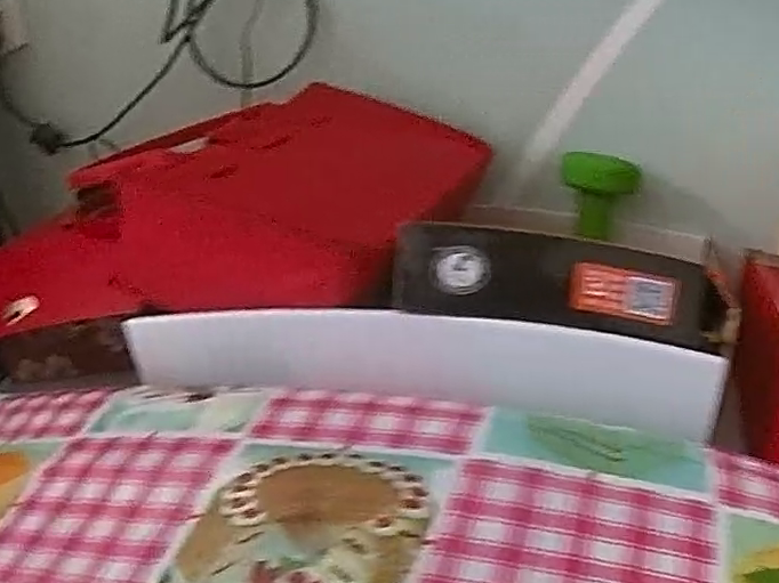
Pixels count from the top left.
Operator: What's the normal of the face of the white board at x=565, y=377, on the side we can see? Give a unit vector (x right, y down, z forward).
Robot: (-0.32, 0.11, -0.94)
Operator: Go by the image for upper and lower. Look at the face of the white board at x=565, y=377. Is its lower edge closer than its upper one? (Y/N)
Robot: N
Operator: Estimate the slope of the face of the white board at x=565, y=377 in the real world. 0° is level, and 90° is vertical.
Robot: 76°
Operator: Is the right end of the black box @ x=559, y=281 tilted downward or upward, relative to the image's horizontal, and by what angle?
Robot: 7° down
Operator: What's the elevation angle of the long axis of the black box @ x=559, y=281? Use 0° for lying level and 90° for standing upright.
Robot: 3°
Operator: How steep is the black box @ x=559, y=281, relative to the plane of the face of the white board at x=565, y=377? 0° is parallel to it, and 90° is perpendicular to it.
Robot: 7°
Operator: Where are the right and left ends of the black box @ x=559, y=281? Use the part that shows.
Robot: x=726, y=312 and x=391, y=268
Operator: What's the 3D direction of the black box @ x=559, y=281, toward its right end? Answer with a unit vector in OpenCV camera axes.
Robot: (0.98, 0.04, -0.20)
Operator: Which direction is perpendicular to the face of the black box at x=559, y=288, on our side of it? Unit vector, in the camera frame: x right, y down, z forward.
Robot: (-0.20, 0.02, -0.98)
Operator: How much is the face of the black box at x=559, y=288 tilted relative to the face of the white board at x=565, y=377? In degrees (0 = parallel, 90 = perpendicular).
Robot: 9°
